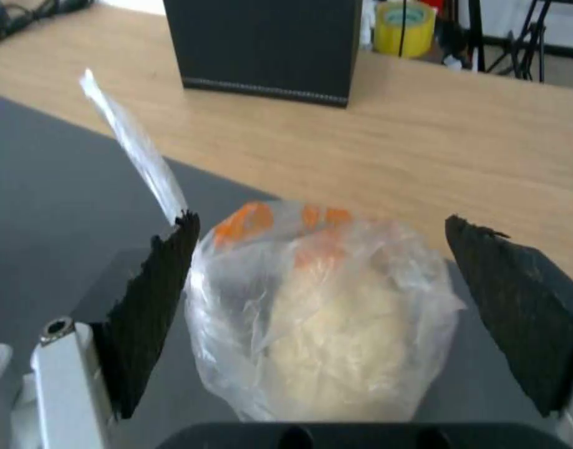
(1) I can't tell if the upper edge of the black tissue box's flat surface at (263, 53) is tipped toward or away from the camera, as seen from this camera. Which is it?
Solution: toward
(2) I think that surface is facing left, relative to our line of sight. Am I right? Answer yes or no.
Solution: yes
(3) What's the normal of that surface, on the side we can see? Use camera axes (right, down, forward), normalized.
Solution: (-0.24, 0.66, -0.72)
